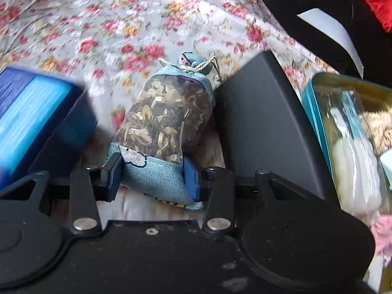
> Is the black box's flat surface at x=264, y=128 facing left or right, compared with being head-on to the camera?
left
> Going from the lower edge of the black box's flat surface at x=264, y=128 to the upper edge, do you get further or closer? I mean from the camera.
further
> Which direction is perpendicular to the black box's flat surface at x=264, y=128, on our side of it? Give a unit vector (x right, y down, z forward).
x=-0.71, y=-0.21, z=-0.67
